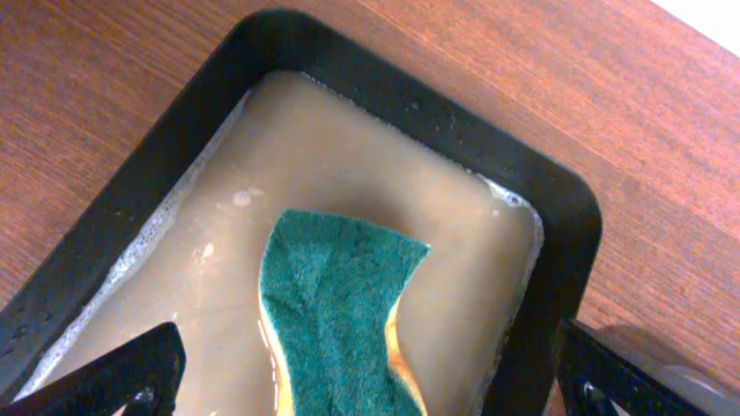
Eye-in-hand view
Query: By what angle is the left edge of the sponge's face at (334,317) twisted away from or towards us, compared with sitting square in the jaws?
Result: 8 degrees towards.
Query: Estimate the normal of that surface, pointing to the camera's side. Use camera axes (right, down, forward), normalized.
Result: (0.15, -0.20, -0.97)
